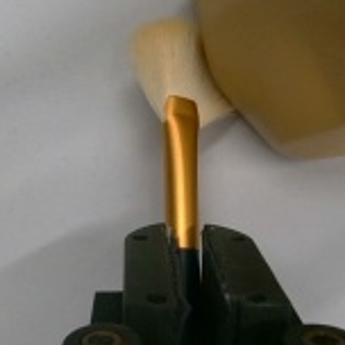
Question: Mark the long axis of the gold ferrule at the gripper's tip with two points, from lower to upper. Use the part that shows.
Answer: 183,249 and 179,95

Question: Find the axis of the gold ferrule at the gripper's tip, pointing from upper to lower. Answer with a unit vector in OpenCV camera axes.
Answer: x=0.03, y=0.97, z=-0.26

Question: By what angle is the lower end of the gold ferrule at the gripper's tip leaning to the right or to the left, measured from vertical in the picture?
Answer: 1° right.

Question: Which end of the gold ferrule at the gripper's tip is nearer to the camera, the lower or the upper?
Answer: Lower.

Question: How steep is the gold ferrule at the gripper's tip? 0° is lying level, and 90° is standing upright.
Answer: 2°.

